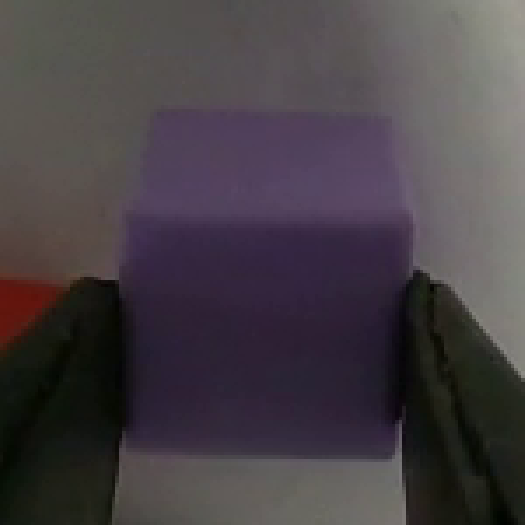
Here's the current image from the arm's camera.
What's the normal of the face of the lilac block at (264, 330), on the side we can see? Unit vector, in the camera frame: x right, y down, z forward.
(-0.06, 0.41, -0.91)
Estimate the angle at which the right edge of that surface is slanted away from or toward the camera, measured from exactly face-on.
4 degrees toward
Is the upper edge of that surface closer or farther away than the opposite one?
closer
